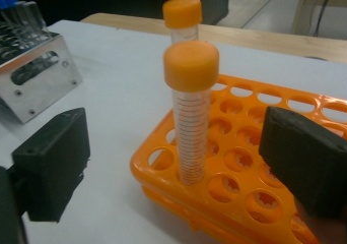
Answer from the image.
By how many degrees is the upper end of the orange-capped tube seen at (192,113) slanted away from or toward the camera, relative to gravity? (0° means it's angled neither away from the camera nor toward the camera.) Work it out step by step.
Ends: upper (192,40); lower (191,184)
Axis, lower to upper (right, down, forward): (-0.06, -0.67, -0.74)
Up: (-0.11, -0.69, -0.71)
Result: 2° toward the camera
